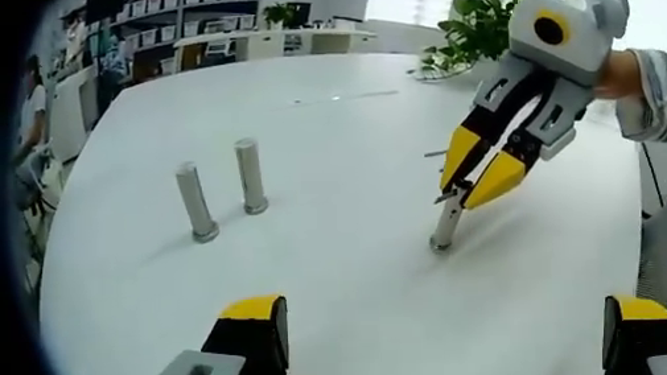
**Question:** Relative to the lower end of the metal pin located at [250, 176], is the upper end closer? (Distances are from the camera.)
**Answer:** Yes

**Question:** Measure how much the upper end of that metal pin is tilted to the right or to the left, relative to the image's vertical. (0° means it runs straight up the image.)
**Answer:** Left by 10 degrees

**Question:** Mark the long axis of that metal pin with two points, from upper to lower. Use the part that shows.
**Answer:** [244, 139] and [258, 213]

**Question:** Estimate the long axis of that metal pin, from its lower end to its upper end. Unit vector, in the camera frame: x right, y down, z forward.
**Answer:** (-0.02, -0.83, -0.56)

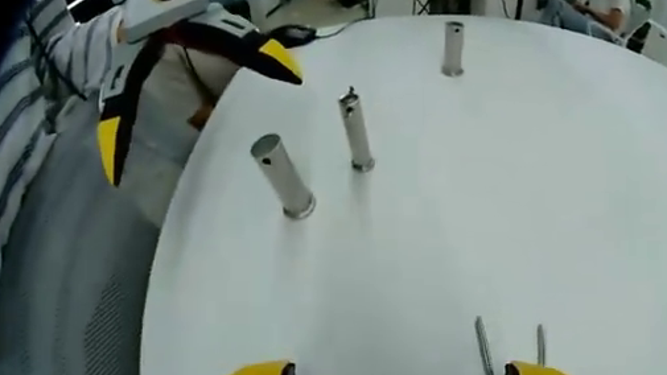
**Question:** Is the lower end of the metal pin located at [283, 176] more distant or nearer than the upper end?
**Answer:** More distant

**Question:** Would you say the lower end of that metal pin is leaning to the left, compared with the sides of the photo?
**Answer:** No

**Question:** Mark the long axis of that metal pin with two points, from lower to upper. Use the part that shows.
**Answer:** [305, 217] and [262, 136]

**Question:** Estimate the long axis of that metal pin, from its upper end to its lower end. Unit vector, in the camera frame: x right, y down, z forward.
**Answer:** (0.22, 0.63, 0.74)

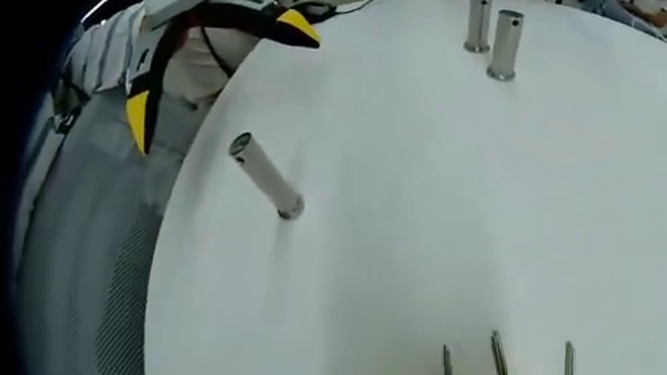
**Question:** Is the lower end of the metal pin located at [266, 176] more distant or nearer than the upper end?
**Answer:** More distant

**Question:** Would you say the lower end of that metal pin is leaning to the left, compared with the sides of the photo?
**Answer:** No

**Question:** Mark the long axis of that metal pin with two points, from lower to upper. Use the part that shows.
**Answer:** [299, 215] and [235, 138]

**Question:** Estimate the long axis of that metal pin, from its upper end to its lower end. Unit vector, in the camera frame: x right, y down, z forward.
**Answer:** (0.33, 0.56, 0.76)

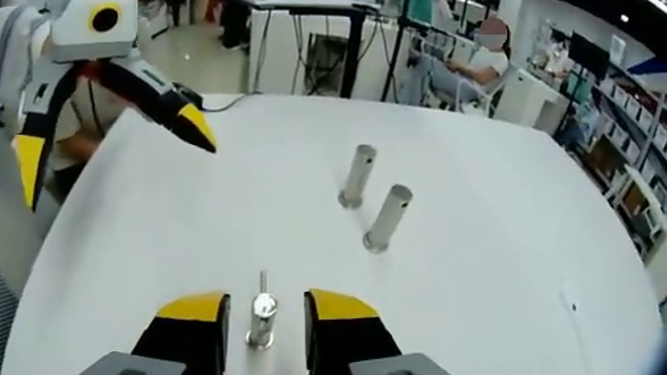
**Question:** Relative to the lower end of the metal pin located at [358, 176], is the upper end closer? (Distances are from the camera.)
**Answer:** Yes

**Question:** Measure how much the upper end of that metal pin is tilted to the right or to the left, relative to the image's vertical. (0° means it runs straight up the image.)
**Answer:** Right by 19 degrees

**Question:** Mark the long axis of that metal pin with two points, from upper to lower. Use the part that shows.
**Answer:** [368, 145] and [347, 207]

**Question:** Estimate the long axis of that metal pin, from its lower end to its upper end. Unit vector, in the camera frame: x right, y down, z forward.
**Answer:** (0.23, -0.75, -0.62)

